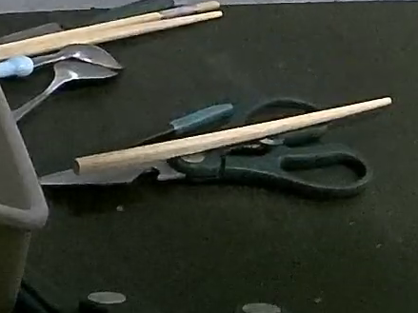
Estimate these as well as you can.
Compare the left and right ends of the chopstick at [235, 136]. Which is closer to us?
The left end.
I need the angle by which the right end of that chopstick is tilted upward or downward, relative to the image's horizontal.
Upward by 12 deg.
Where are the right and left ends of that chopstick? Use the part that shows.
[391, 100] and [74, 167]
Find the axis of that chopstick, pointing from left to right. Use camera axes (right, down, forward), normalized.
[0.78, -0.15, 0.60]
